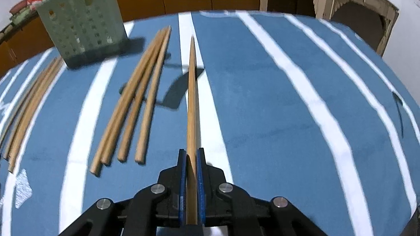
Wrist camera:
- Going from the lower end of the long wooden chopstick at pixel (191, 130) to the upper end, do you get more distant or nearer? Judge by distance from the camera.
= more distant
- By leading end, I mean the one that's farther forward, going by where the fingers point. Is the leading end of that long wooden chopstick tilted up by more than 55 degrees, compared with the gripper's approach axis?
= no
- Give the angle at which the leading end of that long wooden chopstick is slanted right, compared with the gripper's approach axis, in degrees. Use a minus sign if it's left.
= 0
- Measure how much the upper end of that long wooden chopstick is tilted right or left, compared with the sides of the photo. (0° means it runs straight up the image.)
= 0 degrees
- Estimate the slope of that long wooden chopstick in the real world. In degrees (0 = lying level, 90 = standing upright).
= 3 degrees
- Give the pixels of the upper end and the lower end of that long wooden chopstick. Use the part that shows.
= (191, 36) and (191, 224)
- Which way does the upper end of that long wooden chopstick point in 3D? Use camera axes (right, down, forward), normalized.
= x=-0.07, y=-0.76, z=0.65
